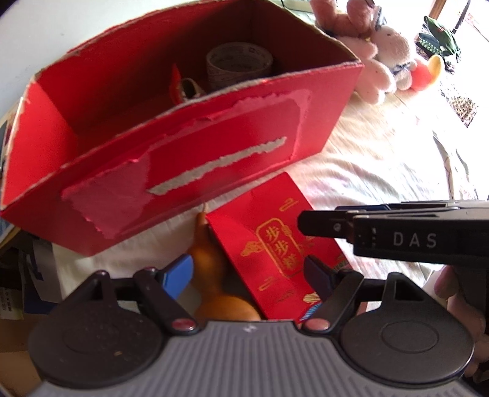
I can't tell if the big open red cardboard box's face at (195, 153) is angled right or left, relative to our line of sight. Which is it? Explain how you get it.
Normal (right, down, forward): x=0.45, y=0.83, z=-0.34
Result: Right.
